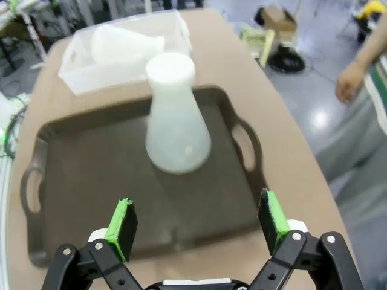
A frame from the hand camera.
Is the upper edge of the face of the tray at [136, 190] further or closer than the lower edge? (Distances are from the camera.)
Further.
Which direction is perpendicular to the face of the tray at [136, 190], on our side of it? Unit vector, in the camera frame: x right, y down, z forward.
x=-0.02, y=-0.52, z=-0.85
